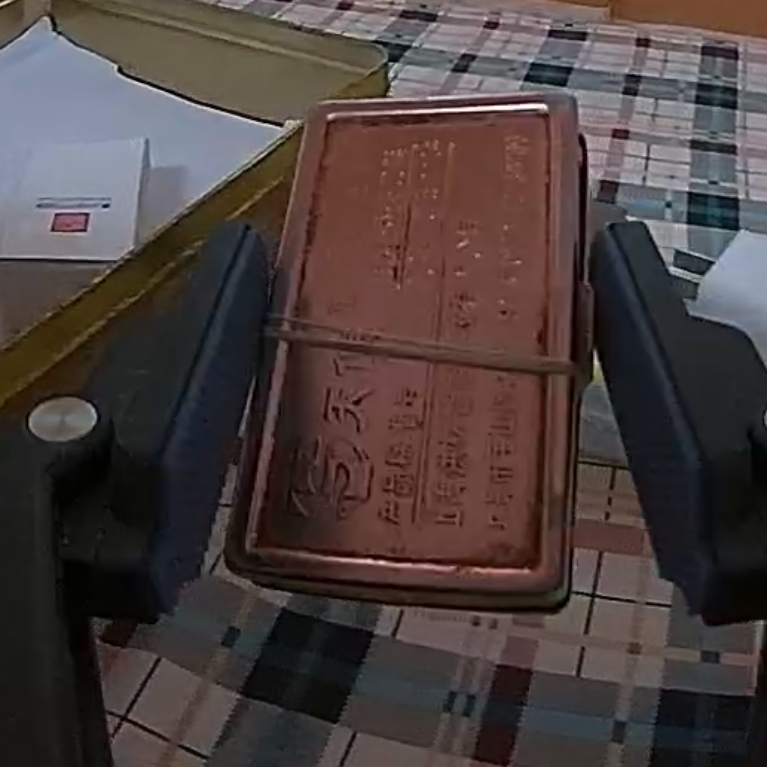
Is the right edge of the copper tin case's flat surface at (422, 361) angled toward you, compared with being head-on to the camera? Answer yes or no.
Yes.
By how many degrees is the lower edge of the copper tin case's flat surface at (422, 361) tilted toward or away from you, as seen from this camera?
Toward by 18°.
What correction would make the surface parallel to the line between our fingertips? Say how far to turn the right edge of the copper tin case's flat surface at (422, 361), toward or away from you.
Turn it away from me by 8°.
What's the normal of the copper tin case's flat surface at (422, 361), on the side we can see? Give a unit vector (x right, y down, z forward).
(-0.18, -0.29, -0.94)
